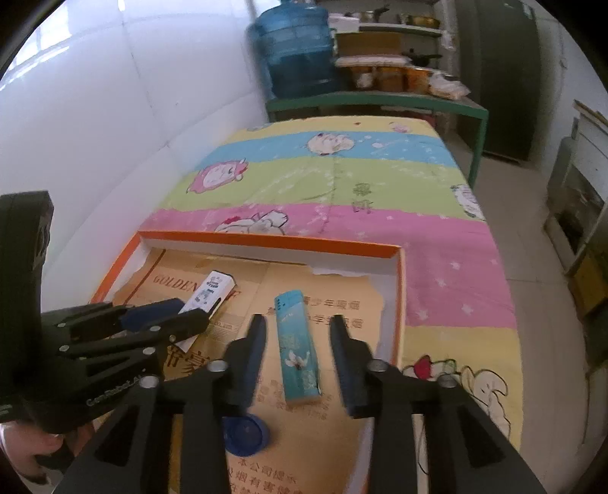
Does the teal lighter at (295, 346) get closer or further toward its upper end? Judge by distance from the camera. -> further
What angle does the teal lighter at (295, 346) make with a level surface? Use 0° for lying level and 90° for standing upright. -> 2 deg
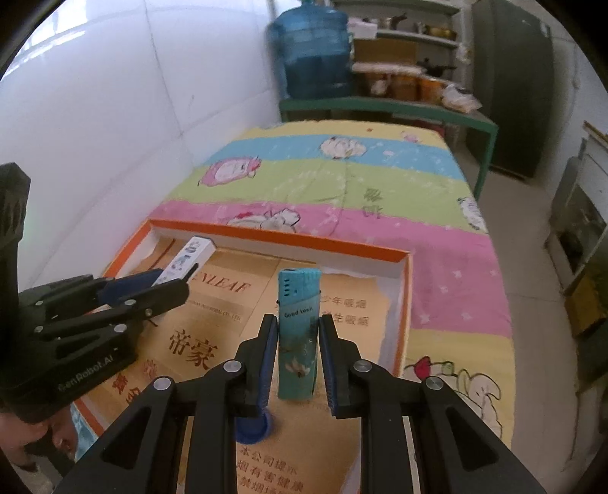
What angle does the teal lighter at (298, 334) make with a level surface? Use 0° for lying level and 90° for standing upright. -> 47 deg
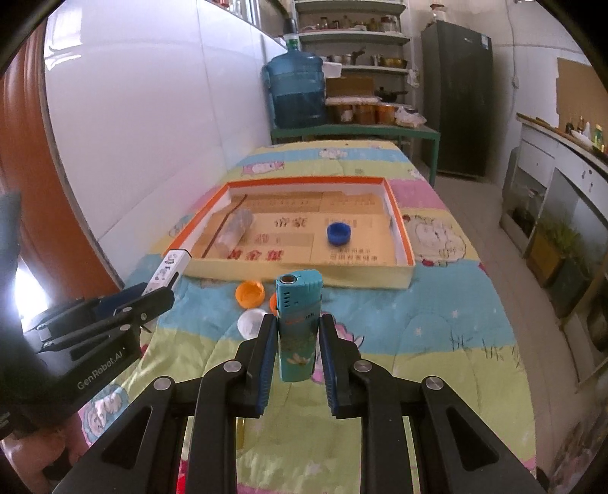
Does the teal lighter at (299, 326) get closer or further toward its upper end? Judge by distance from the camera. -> closer
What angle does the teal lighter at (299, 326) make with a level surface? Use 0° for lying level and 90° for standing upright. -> 67 deg
